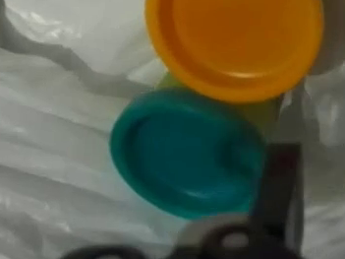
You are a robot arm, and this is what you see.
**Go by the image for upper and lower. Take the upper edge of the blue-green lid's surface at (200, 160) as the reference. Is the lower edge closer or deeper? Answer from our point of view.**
deeper

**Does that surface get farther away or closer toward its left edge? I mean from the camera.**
farther away

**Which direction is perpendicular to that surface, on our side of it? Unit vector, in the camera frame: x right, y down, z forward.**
x=-0.48, y=0.57, z=-0.67

